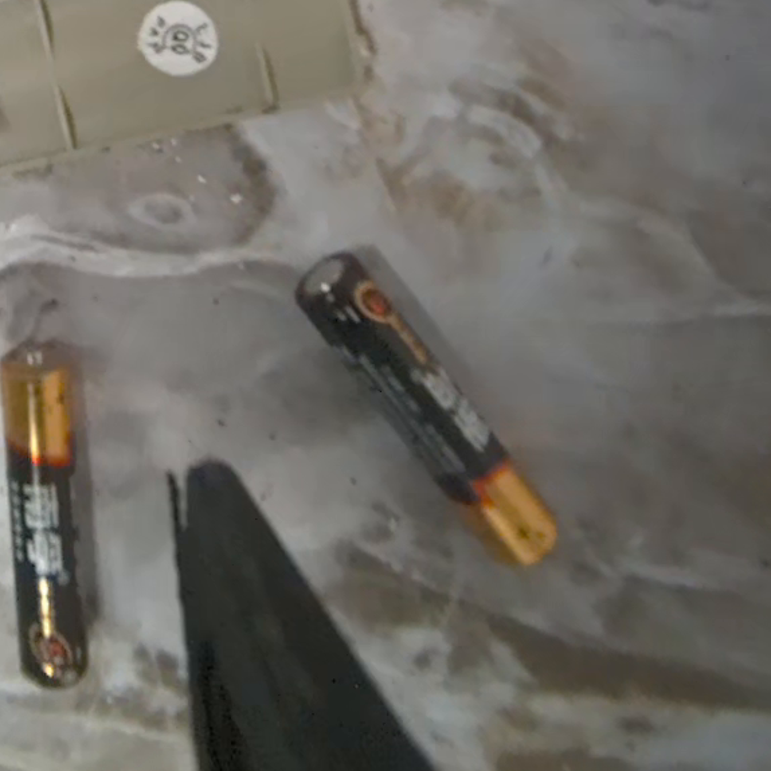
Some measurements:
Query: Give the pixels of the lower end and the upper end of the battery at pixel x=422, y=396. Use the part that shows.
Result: x=534, y=563 and x=328, y=256
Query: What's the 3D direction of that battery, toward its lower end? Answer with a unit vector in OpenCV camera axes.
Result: [0.50, 0.74, 0.45]
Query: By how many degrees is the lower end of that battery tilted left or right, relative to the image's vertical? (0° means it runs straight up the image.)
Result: 34° right
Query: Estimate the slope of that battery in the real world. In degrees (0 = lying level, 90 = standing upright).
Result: 1°
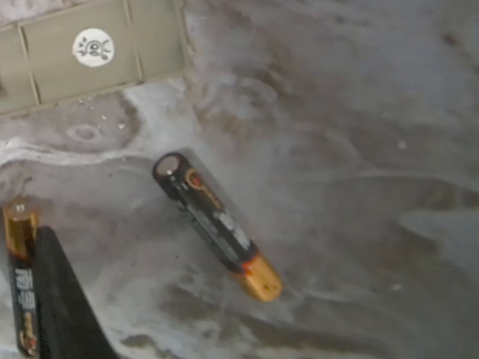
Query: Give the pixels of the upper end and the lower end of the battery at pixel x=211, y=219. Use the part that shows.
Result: x=162, y=156 and x=273, y=298
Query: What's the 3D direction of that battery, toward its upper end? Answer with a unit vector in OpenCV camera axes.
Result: [-0.45, -0.66, -0.60]
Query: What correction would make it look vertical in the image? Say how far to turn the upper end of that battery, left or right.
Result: turn it 38° right
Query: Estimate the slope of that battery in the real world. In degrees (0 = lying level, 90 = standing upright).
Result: 0°
